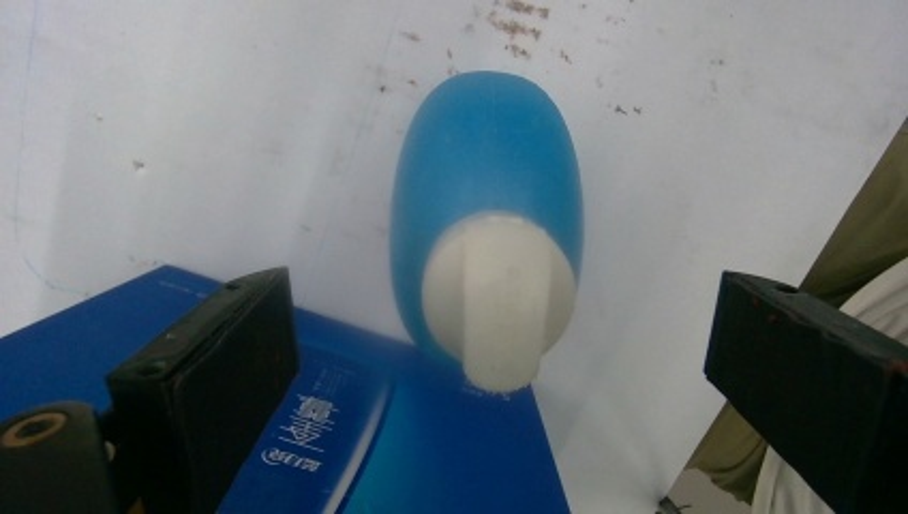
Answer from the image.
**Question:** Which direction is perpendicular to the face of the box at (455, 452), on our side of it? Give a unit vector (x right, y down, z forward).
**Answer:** x=0.33, y=-0.91, z=-0.24

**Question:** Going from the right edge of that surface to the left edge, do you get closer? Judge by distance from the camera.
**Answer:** yes

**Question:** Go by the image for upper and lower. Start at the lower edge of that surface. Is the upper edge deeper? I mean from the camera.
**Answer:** yes

